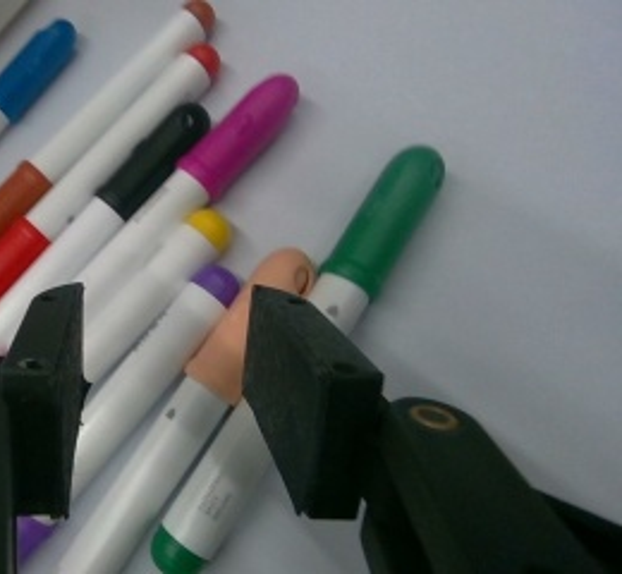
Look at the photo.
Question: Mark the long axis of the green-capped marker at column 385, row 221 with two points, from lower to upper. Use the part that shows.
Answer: column 343, row 288 and column 430, row 147

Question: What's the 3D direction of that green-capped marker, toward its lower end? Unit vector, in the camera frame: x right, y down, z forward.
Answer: x=-0.48, y=0.82, z=-0.30

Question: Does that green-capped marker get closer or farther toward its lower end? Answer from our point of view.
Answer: Closer.

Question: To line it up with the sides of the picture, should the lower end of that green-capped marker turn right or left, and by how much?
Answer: Turn it 32 deg right.

